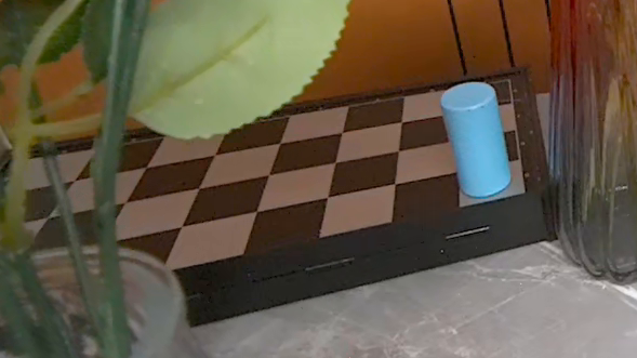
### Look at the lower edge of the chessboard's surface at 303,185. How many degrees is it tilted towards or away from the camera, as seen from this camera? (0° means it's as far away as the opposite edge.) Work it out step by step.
Normal (right, down, forward): x=-0.29, y=-0.81, z=-0.51
Result: towards by 58 degrees

